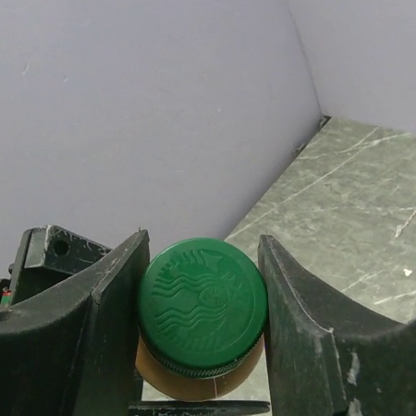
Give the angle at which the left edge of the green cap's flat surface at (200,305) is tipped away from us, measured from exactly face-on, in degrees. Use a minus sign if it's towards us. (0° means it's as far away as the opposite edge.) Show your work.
Normal (right, down, forward): (0.00, -0.38, -0.93)
Result: 1
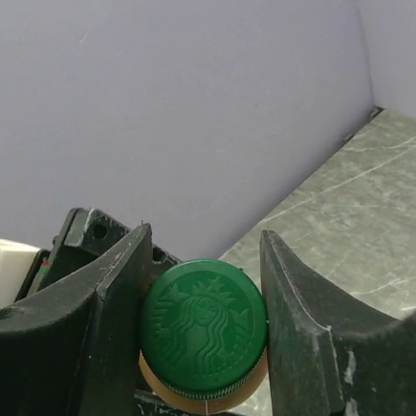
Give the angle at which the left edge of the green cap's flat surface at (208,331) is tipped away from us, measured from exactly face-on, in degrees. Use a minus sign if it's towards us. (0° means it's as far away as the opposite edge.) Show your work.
Normal (right, down, forward): (-0.11, -0.34, -0.94)
Result: 6
